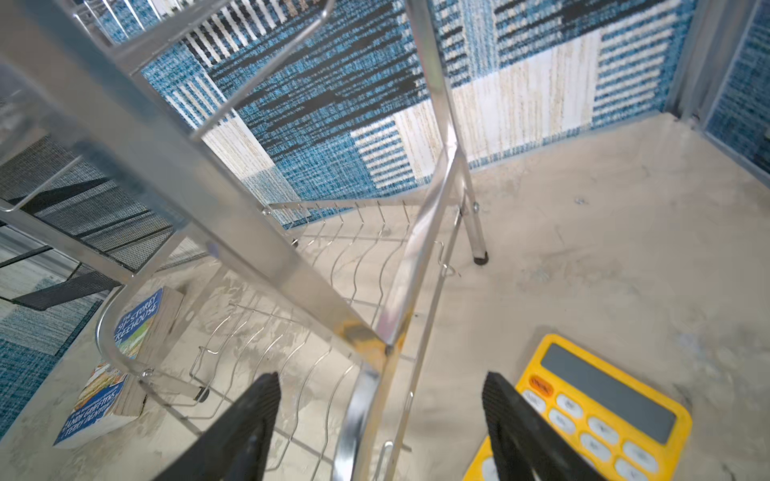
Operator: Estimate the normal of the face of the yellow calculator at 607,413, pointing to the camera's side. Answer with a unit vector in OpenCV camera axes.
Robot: [-0.38, -0.60, -0.70]
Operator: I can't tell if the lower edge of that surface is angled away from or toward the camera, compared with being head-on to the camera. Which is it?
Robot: toward the camera
